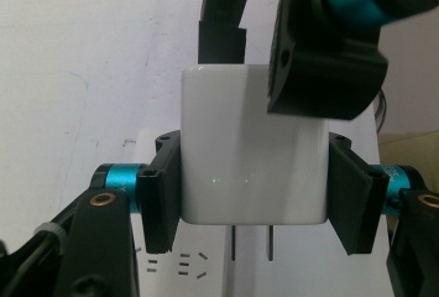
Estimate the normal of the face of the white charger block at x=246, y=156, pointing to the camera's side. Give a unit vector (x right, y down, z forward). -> [-0.03, 0.05, -1.00]
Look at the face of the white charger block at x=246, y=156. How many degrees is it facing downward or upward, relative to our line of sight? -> down by 5°
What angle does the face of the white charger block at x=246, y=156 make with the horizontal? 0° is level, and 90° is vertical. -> 22°
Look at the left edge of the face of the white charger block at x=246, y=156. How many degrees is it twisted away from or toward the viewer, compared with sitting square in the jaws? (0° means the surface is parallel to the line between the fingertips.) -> 0°
